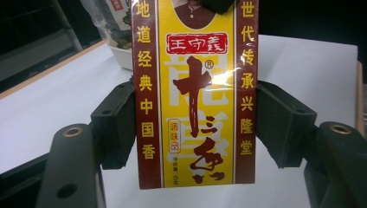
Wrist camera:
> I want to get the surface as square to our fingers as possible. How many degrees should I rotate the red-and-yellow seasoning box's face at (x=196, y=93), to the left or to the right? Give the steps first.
Normal (right, down, forward): (0.06, 0.05, -1.00)
Fingers: (0.00, -0.32, 0.95)
Result: turn it 4° to the left
